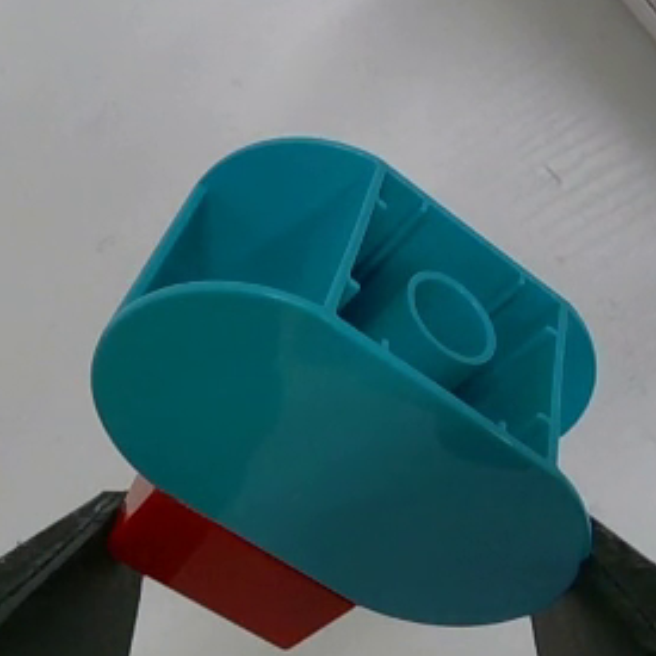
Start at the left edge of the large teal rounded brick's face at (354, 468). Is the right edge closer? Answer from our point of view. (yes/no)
Yes.
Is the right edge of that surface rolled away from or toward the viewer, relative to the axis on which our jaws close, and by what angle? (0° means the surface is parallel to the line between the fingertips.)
Toward by 12°.
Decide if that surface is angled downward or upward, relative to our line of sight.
Down.
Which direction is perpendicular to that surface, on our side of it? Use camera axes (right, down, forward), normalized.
(-0.23, 0.62, -0.75)
